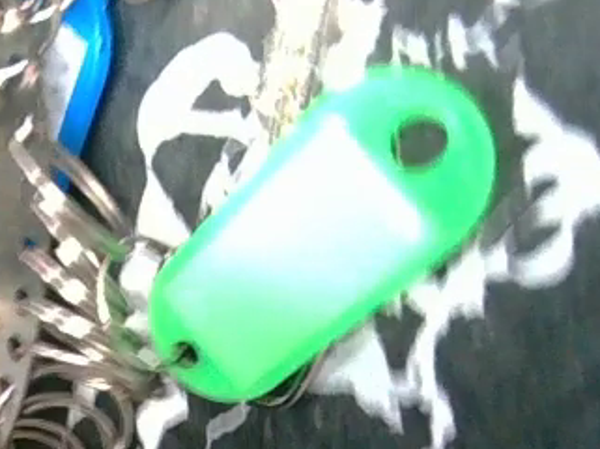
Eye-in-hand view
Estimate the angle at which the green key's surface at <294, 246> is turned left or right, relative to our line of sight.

left by 24°

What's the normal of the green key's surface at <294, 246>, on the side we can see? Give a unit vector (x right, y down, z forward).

(-0.39, 0.16, -0.91)

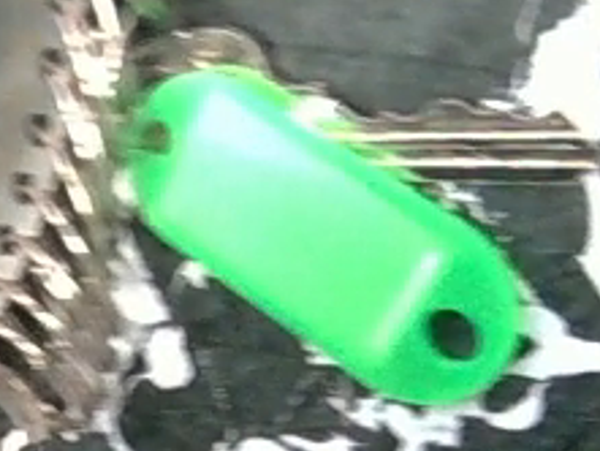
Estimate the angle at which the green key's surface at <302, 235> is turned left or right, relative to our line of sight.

left by 27°

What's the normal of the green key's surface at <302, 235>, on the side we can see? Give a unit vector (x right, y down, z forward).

(-0.44, 0.16, -0.88)

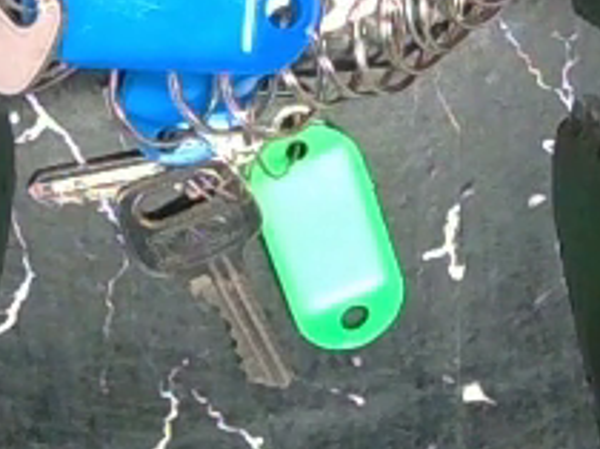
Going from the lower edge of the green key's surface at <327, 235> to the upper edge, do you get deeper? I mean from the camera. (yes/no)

no

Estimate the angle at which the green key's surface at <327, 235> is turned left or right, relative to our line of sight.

right by 20°

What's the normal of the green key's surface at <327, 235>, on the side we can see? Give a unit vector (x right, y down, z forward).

(0.28, 0.45, -0.85)

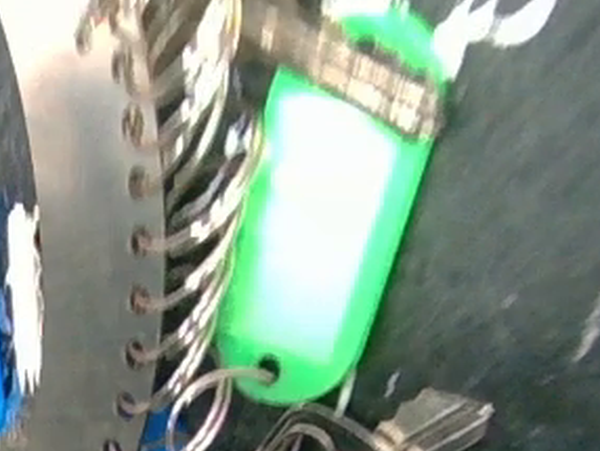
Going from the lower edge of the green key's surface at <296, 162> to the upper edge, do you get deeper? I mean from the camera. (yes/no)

yes

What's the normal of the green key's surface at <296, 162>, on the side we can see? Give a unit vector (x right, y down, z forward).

(-0.50, -0.09, -0.86)

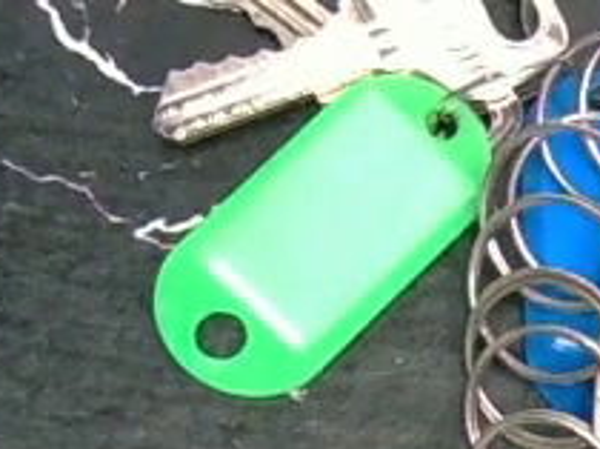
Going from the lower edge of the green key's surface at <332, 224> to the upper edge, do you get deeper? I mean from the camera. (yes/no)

yes

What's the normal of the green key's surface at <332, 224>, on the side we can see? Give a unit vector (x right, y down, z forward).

(-0.08, -0.37, -0.93)

